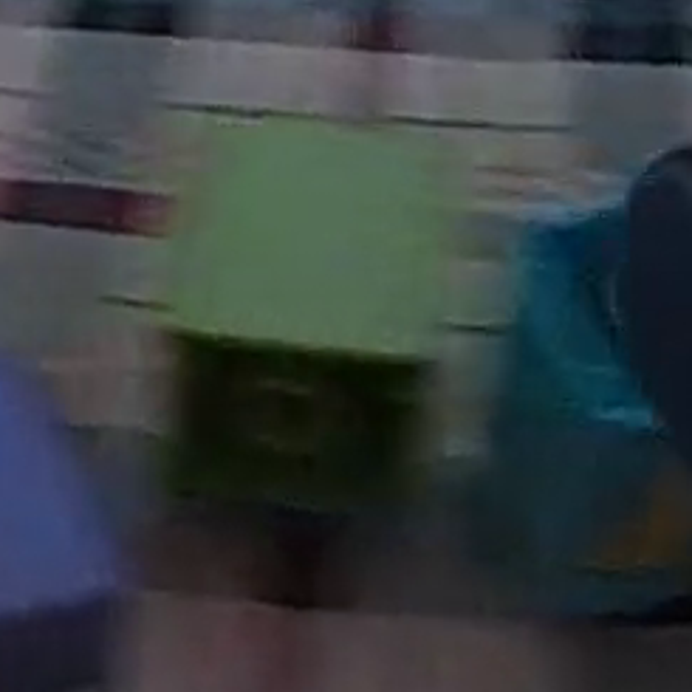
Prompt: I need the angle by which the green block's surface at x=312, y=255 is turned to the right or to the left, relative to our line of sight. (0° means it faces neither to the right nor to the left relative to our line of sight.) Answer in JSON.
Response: {"direction": "right", "degrees": 4}

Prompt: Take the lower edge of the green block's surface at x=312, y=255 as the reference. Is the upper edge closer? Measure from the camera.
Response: No.

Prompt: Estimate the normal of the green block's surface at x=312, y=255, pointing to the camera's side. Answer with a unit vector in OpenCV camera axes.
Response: [0.07, -0.65, -0.76]

